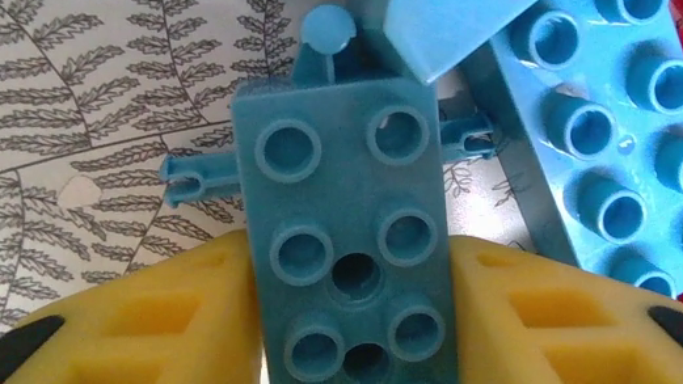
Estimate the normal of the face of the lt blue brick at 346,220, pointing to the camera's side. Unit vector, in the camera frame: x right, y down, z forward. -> x=0.10, y=0.34, z=-0.94
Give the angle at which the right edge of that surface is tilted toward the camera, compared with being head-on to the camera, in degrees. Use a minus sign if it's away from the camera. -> -7
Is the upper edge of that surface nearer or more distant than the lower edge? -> nearer
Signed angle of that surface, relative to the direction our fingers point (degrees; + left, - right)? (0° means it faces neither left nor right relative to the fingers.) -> -7
